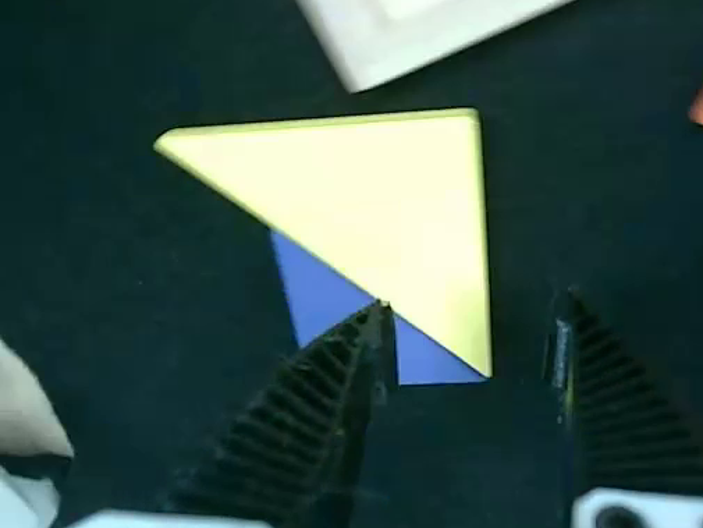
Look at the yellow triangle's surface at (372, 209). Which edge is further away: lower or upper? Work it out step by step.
Normal (right, down, forward): x=-0.14, y=0.49, z=-0.86
Result: Lower.

